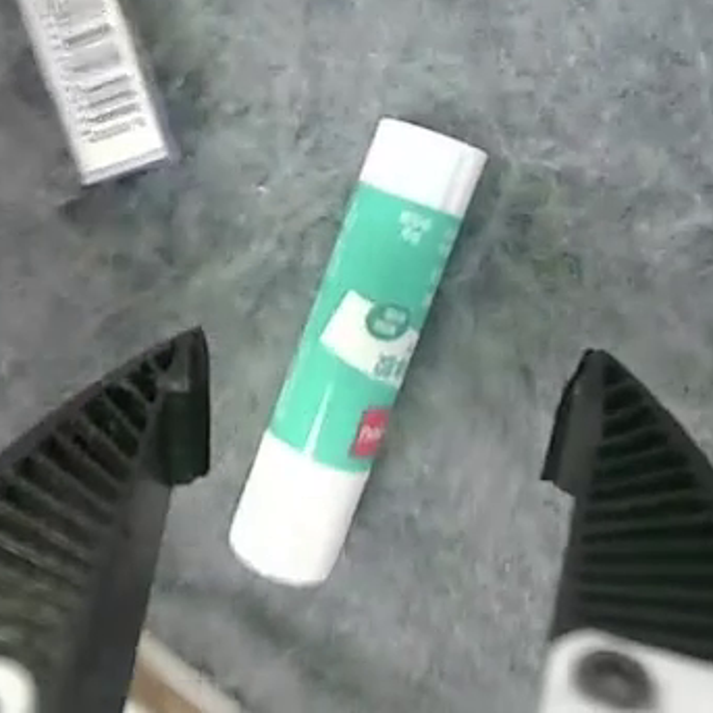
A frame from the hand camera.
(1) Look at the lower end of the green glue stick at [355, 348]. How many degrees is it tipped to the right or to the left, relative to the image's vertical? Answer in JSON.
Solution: {"direction": "left", "degrees": 20}
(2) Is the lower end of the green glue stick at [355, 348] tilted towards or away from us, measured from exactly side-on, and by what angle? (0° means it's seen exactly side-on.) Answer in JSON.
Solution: {"direction": "away", "degrees": 3}
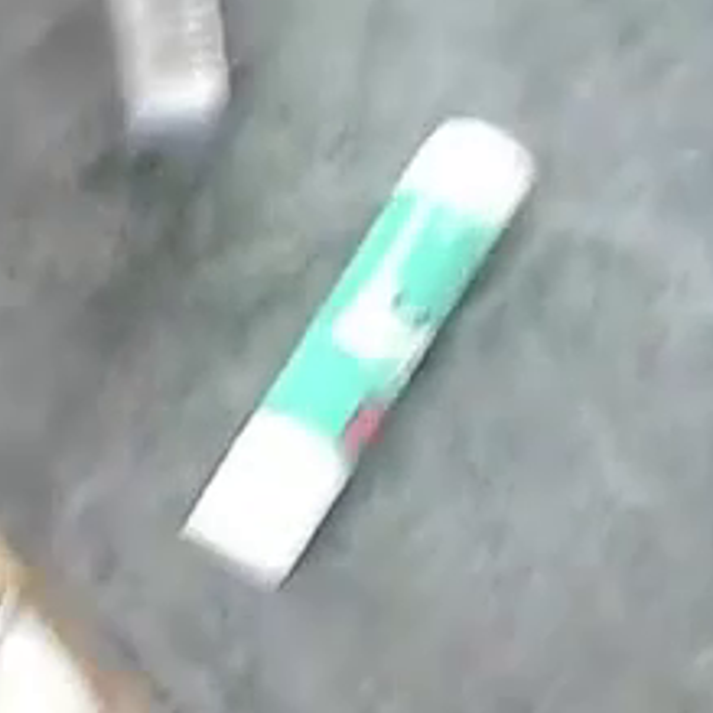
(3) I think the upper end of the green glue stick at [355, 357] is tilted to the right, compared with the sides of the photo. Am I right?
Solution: yes
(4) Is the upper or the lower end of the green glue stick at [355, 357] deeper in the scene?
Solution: upper
